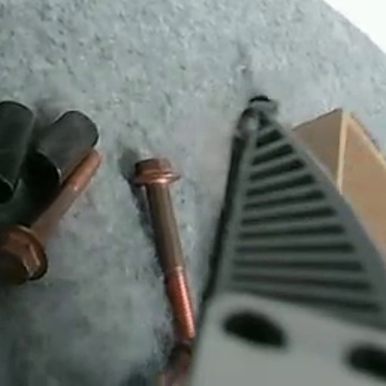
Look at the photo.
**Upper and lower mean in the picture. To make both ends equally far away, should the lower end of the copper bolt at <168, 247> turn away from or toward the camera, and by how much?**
Turn it away from the camera by 5°.

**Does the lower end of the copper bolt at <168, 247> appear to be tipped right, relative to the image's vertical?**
Yes.

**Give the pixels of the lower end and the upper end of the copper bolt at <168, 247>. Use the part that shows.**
<188, 343> and <150, 159>

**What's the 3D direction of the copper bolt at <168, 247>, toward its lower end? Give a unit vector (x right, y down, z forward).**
(0.18, 0.97, -0.15)

